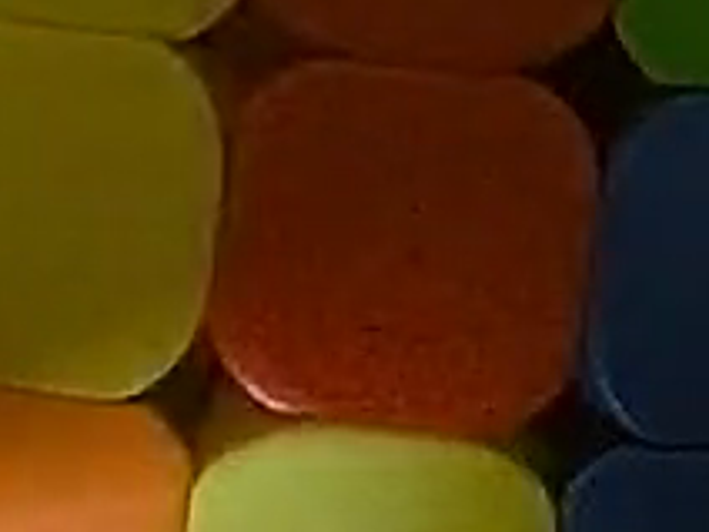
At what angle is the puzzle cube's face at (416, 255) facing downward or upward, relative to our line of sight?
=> 8° down.
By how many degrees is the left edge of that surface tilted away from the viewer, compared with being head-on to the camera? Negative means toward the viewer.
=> -4
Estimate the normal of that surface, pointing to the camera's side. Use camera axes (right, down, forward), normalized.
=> [0.05, 0.14, -0.99]
